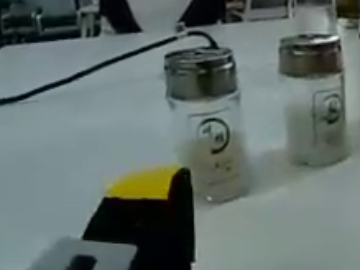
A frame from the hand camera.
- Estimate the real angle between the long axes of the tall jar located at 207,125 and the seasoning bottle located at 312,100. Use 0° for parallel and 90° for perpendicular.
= 2°
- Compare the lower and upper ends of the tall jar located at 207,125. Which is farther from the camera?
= lower
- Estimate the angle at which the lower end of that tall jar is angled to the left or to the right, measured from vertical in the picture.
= right by 10°
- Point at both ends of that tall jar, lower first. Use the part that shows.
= 224,201 and 197,48
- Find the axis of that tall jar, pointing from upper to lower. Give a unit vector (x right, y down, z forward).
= (0.16, 0.94, 0.30)
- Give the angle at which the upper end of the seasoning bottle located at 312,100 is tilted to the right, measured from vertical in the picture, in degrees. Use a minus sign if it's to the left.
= -5
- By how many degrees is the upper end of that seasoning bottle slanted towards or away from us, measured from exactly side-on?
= towards by 17°
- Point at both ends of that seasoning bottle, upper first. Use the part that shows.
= 308,34 and 318,166
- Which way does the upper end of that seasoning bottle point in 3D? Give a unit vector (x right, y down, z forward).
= (-0.16, -0.93, -0.34)
